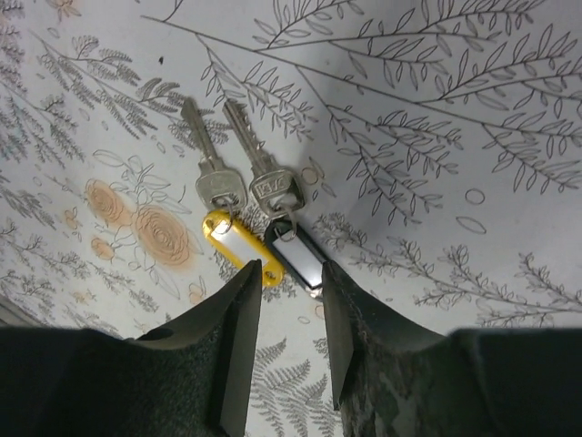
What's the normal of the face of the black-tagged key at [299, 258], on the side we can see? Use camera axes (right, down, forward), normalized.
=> (-0.35, 0.44, -0.83)
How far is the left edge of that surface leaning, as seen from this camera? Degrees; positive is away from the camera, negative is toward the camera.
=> 23
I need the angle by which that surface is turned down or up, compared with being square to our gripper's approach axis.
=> 21 degrees up
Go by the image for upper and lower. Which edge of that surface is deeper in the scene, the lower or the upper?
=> lower
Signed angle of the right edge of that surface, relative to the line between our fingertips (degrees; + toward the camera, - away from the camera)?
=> 19
